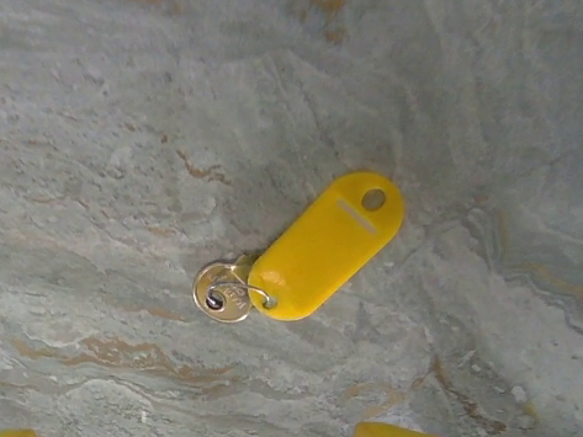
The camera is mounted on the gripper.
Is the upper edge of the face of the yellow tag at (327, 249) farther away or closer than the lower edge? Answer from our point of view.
closer
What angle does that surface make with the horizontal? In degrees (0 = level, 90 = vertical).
7 deg
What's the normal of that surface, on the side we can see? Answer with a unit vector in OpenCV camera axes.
x=0.05, y=0.23, z=-0.97
